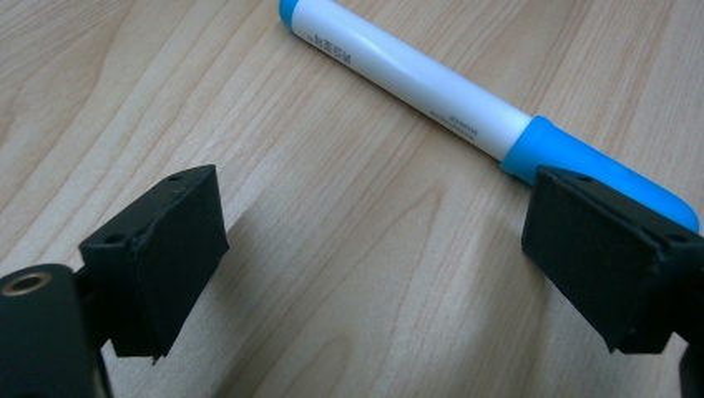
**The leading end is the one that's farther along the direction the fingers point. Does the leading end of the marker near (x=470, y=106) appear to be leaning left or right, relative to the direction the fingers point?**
Left.

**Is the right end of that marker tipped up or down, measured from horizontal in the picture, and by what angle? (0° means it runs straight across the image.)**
28 degrees down.

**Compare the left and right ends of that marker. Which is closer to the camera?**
Right.

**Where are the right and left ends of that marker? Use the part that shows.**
(x=701, y=227) and (x=278, y=7)

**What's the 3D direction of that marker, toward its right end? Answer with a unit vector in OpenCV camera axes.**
(0.79, 0.54, -0.29)

